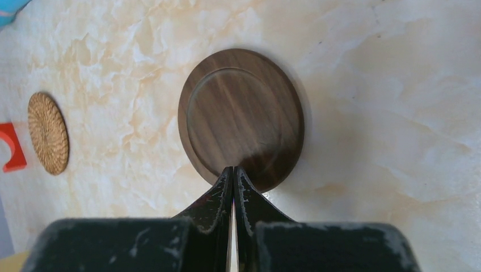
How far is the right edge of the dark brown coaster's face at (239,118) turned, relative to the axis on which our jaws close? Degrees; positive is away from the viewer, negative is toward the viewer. -34
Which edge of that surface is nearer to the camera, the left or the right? The right edge.
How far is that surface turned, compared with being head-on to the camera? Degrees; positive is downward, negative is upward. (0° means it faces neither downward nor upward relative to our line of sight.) 6
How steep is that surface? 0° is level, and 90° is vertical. 1°.
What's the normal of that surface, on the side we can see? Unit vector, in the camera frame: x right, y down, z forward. [-0.55, 0.15, -0.82]
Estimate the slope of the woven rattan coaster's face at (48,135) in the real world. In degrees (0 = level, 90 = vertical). 1°.
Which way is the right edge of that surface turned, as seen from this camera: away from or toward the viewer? Toward the viewer.
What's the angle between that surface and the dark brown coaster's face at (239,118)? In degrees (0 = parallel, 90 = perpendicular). 1°.
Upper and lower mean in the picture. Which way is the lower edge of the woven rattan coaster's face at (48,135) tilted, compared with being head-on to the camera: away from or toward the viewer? Away from the viewer.
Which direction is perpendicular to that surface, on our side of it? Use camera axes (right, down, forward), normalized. [-0.53, 0.17, -0.83]
